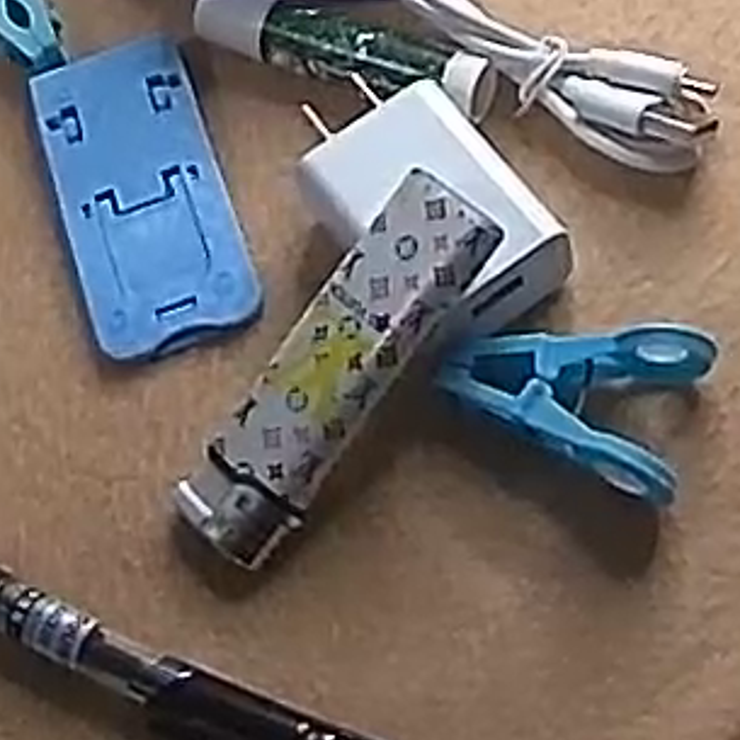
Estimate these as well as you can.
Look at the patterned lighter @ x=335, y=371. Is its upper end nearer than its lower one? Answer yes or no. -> yes
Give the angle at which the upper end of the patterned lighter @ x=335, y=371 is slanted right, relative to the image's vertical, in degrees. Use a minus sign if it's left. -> 37
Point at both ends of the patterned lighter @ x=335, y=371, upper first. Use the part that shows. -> x=464, y=198 and x=205, y=542
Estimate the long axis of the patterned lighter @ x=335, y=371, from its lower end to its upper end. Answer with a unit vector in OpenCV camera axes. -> [0.58, -0.78, -0.21]
